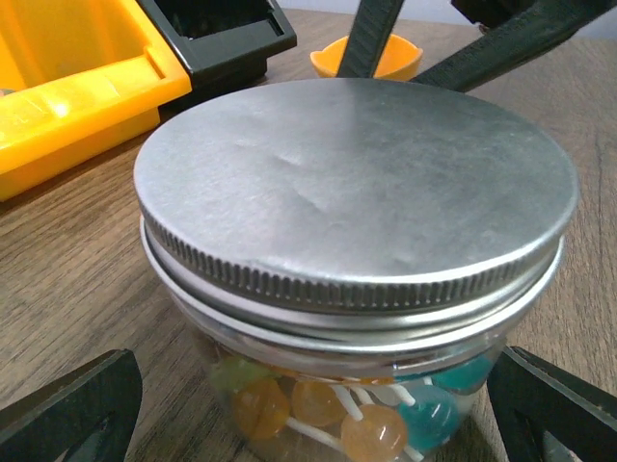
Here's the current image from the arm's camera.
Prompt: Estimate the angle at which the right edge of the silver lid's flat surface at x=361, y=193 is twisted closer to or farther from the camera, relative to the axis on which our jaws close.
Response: 1 deg farther

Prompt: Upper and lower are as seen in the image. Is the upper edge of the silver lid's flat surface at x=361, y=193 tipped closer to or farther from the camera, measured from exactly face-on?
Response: farther

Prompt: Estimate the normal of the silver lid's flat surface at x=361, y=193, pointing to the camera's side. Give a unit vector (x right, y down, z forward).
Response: [0.00, -0.77, -0.64]

